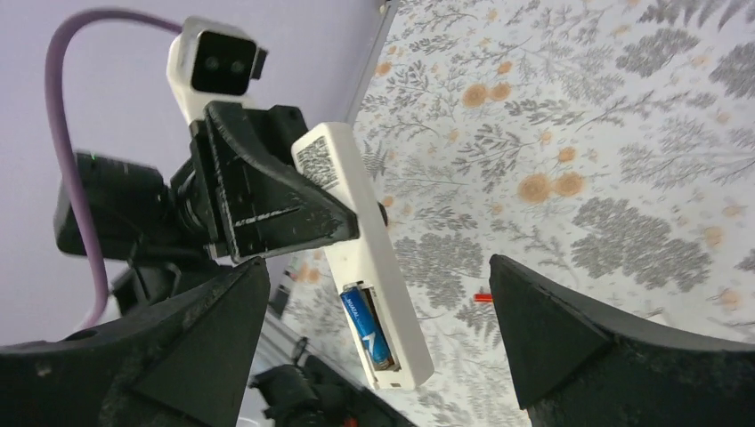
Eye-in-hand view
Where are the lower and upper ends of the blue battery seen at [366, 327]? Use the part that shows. [387, 367] and [347, 289]
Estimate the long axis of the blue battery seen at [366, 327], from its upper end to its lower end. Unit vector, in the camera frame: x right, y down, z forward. x=0.45, y=0.89, z=-0.02
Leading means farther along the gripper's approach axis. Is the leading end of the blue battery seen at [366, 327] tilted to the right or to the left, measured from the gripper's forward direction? To the left.
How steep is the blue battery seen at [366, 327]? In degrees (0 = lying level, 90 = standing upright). 31°.
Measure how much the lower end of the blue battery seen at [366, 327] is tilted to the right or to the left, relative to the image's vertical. 27° to the right.
